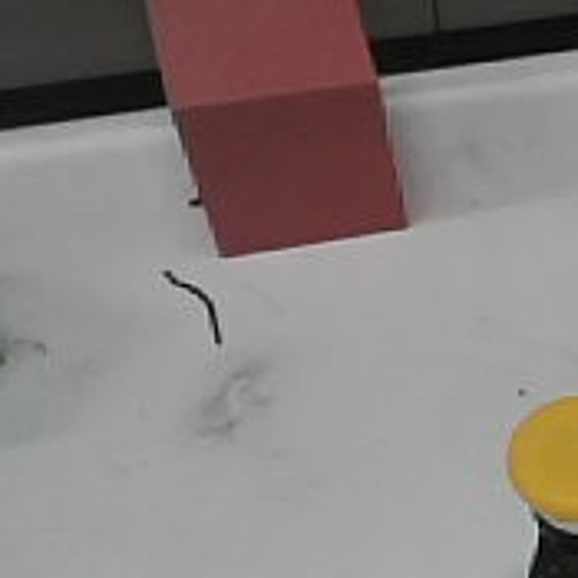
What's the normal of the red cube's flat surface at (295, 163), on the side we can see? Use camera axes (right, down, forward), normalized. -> (0.14, 0.73, -0.67)
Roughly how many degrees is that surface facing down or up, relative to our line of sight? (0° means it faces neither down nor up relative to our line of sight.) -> Down by 44 degrees.
